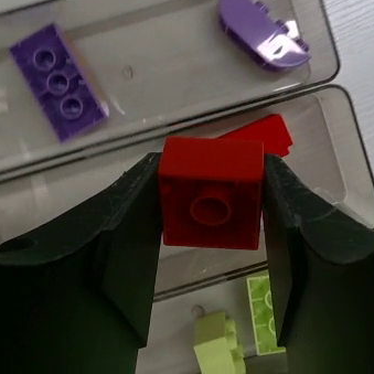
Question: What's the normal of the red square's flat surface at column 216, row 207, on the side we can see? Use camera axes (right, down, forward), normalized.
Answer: (-0.10, 0.65, -0.75)

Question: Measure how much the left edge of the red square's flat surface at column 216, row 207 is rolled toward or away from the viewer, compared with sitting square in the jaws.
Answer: Away by 1°.

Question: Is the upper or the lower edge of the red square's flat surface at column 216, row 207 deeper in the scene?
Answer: Lower.

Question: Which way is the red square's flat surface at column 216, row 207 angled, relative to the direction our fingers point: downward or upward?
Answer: Up.

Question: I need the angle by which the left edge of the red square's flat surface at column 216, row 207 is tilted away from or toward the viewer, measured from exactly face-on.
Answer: Away by 3°.

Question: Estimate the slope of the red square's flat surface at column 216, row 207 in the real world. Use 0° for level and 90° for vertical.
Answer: 30°.

